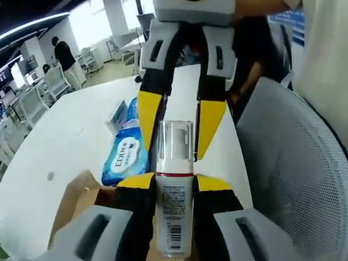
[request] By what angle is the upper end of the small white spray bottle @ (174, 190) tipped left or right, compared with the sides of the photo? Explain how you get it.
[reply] Ends: upper (178, 120); lower (169, 257)
Result: 4° right
